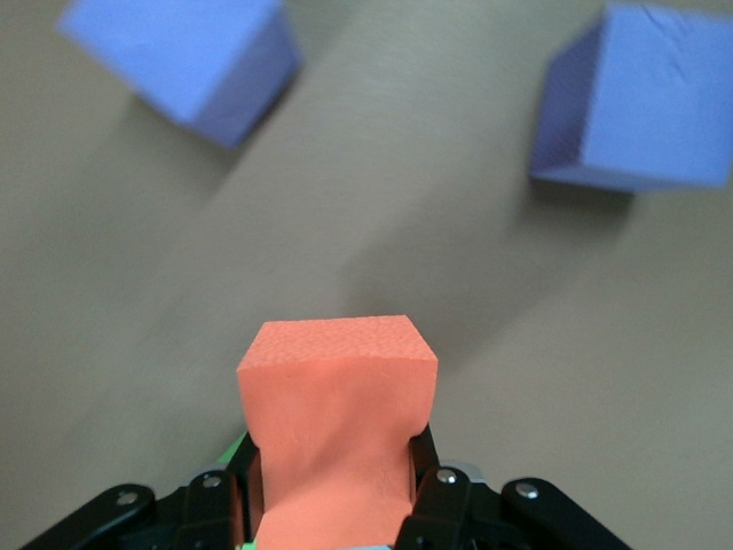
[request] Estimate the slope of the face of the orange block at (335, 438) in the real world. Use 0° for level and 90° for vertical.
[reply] 4°
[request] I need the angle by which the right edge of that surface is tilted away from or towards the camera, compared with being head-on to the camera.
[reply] 0°
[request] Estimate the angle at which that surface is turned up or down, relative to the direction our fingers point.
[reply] Down by 1°
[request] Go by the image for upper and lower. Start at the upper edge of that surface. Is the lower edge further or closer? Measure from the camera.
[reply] Further
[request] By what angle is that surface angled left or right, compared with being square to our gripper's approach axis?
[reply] Right by 3°
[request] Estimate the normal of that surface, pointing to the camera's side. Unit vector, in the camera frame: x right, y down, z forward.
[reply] [0.06, 0.13, -0.99]
